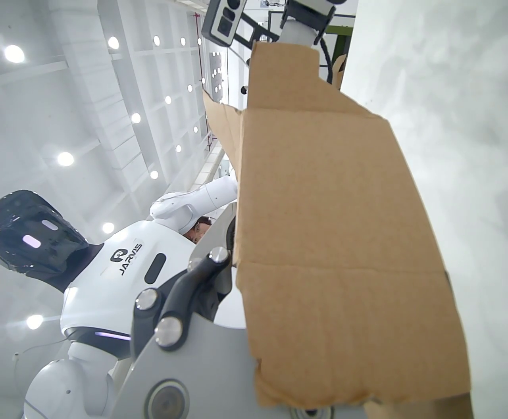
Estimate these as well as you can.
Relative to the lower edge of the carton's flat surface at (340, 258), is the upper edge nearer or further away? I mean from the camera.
further away
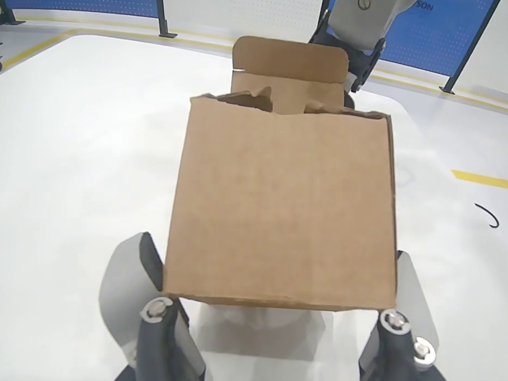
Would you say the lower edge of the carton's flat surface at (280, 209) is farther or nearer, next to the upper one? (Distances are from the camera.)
nearer
